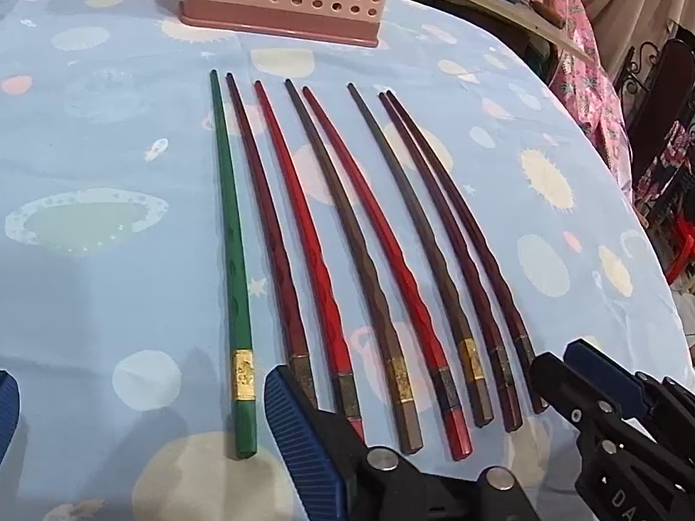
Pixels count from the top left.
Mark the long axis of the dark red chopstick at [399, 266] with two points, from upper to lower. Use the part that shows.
[303, 87] and [463, 458]
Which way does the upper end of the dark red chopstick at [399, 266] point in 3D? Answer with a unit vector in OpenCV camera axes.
x=-0.33, y=-0.81, z=0.49
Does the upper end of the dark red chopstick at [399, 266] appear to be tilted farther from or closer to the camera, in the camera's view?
Farther from the camera.
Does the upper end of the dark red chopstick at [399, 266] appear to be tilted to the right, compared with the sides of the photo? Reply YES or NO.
NO
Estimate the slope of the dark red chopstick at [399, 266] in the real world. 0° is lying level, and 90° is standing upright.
0 degrees.
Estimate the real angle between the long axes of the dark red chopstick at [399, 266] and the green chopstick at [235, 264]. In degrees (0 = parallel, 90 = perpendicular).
7 degrees.
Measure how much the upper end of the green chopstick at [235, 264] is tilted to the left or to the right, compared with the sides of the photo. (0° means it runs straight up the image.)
To the left by 5 degrees.
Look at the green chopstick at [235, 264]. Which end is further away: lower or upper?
The upper end.
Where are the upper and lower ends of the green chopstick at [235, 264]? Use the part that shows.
[213, 70] and [244, 458]
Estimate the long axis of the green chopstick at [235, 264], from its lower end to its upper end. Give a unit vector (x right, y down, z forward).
x=-0.21, y=-0.81, z=0.55
